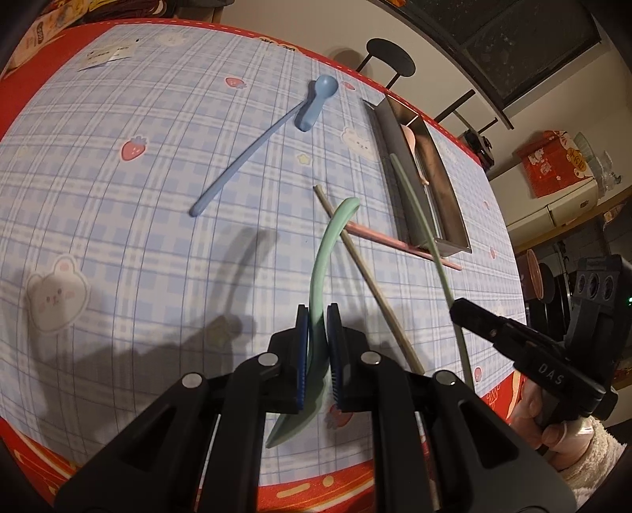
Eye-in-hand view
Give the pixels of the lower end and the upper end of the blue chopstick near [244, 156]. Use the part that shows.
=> [191, 216] and [304, 102]
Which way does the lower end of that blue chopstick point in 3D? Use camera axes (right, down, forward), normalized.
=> (-0.35, 0.79, -0.51)
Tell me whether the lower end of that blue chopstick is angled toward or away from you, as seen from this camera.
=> toward
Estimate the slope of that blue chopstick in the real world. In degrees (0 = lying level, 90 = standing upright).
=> 1°
